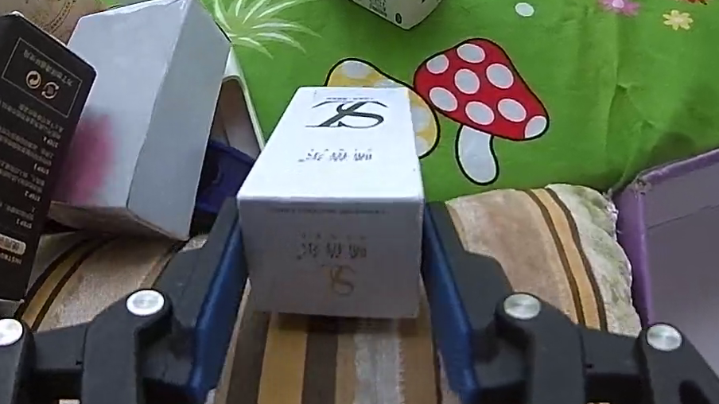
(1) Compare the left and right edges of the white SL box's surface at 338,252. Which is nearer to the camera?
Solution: the right edge
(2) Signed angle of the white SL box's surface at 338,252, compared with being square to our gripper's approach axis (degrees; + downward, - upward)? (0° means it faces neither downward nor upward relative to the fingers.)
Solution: 2
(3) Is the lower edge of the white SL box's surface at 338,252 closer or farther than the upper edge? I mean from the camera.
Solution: farther
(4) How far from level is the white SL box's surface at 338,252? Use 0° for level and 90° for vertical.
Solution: 51 degrees
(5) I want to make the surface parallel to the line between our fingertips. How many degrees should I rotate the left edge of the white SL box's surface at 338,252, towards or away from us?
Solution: turn it 8 degrees towards us
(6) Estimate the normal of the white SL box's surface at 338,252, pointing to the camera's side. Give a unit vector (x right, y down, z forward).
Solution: (-0.09, 0.51, -0.86)
